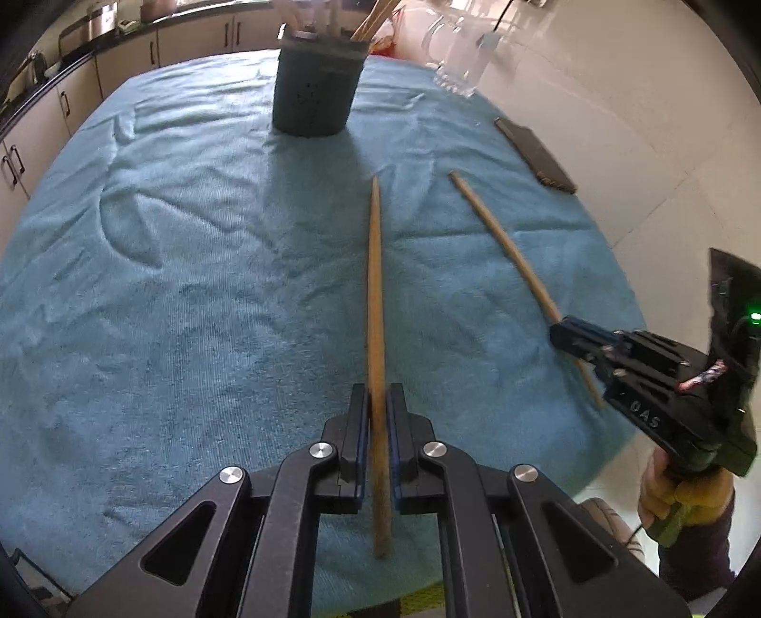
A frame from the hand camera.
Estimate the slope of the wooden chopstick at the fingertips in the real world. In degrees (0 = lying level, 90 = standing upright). 5 degrees.
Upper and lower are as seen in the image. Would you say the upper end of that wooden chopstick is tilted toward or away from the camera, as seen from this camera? Away from the camera.
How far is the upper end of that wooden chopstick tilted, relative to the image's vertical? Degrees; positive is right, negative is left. -1
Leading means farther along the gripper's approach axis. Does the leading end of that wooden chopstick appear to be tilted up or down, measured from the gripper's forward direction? Up.
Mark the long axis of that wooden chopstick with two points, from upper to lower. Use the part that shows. column 373, row 177 and column 381, row 557
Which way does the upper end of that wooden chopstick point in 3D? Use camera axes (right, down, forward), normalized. x=-0.03, y=-0.85, z=0.53
